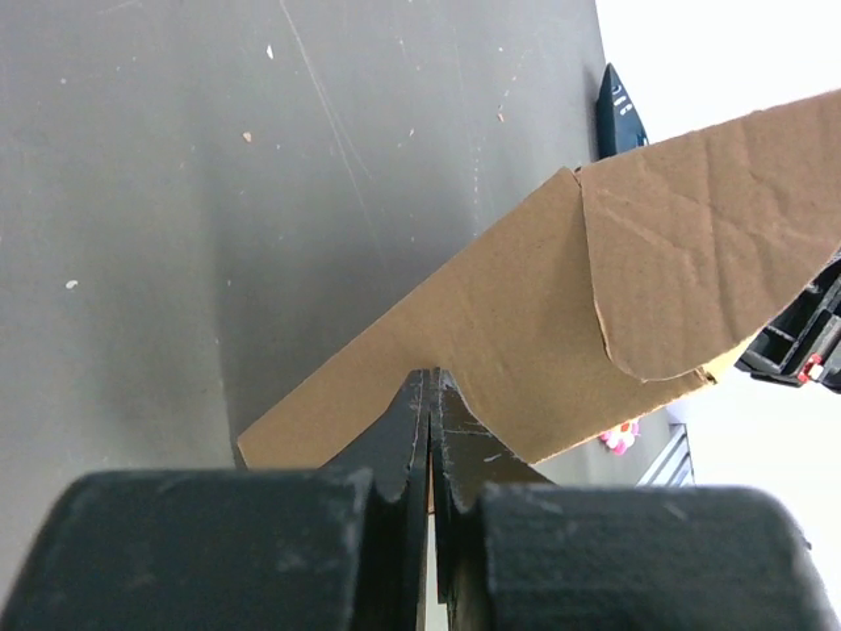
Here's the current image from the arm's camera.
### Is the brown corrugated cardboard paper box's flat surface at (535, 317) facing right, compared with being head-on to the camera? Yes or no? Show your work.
Normal (right, down, forward): [-0.52, 0.09, -0.85]
Result: No.

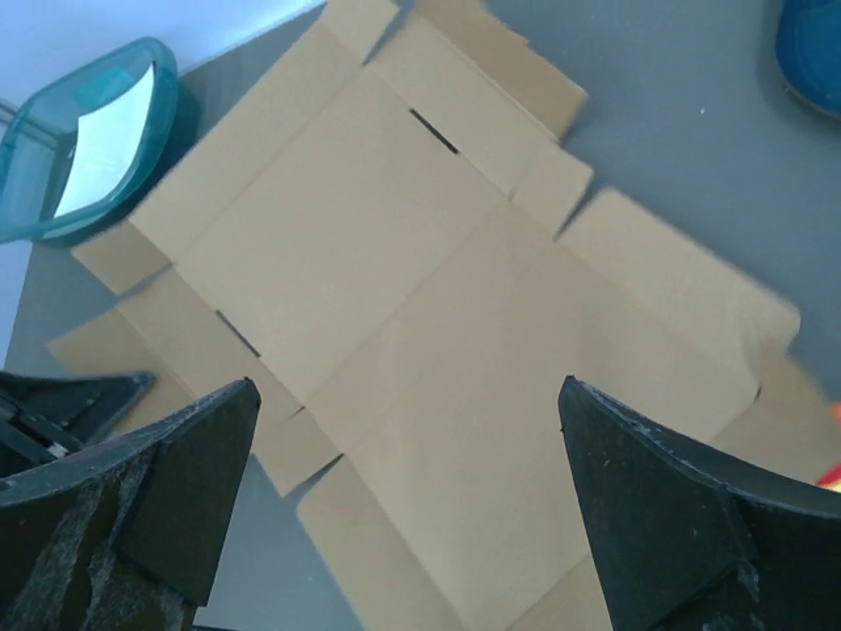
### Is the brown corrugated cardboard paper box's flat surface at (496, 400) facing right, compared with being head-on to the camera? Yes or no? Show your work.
Normal (right, down, forward): [-0.44, -0.28, -0.85]
Result: No.

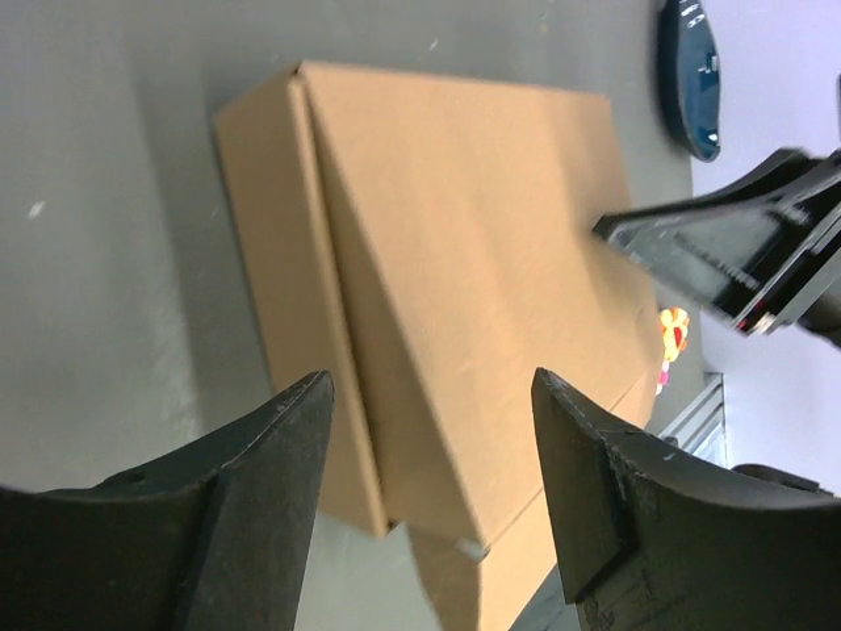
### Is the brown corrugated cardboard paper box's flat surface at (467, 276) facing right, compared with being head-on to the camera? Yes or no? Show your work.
Normal (right, down, forward): [0.67, -0.22, -0.71]
Result: Yes.

